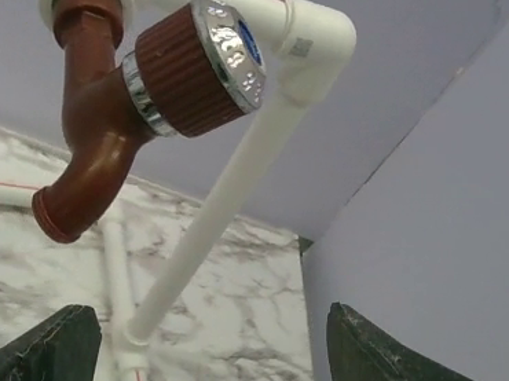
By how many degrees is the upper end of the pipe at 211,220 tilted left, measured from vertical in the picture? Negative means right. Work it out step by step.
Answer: Ends: upper 291,97; lower 132,342
Result: -33
